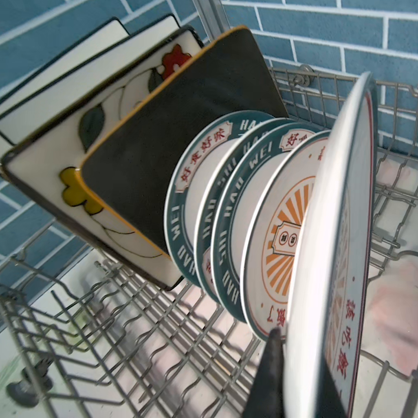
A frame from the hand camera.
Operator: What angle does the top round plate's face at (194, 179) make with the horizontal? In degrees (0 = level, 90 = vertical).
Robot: 68 degrees
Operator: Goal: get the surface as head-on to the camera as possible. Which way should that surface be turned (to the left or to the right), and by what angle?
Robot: turn it 19 degrees left
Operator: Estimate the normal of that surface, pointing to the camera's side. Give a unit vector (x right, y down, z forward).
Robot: x=0.37, y=0.20, z=-0.91
